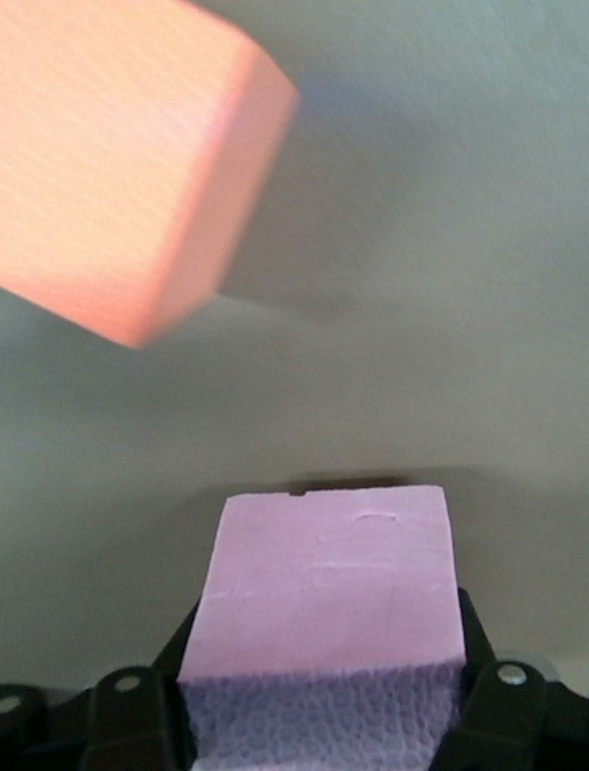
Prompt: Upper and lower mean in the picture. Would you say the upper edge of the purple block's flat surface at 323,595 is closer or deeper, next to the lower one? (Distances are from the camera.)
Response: Deeper.

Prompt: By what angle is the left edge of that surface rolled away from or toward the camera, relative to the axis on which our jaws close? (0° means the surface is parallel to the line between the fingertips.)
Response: Away by 1 deg.

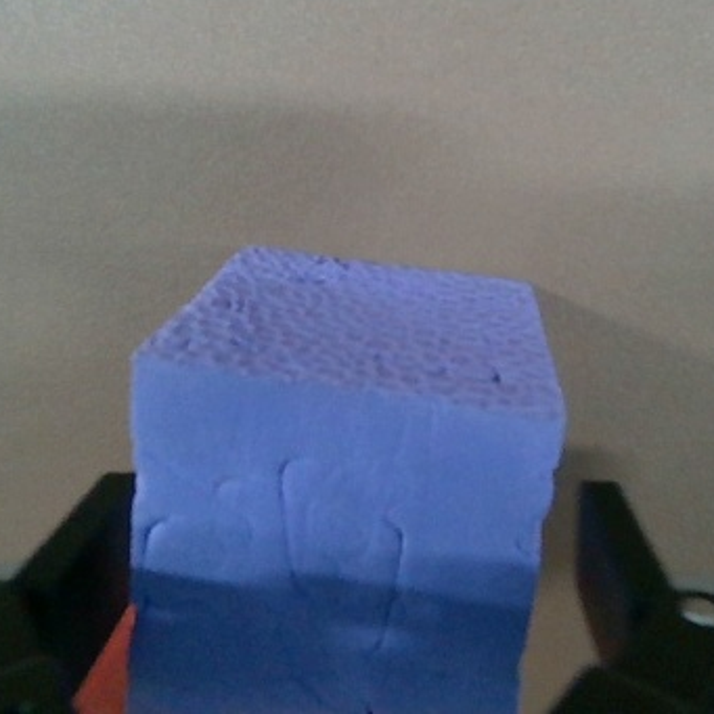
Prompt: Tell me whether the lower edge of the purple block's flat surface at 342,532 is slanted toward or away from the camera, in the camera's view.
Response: Away.

